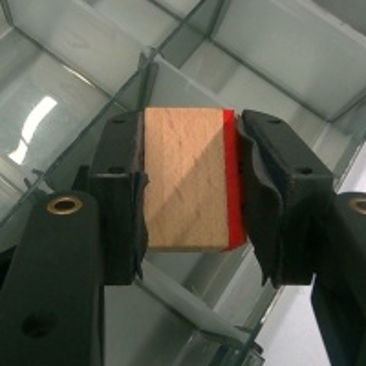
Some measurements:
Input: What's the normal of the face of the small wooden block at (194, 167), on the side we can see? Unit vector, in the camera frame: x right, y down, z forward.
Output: x=0.10, y=0.13, z=-0.99
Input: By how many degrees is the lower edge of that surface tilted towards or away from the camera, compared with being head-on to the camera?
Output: 5 degrees away from the camera
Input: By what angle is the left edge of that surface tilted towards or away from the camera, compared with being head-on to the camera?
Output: 7 degrees towards the camera
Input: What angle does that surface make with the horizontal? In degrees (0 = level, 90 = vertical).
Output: 24 degrees
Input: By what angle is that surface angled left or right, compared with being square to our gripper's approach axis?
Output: 3 degrees right
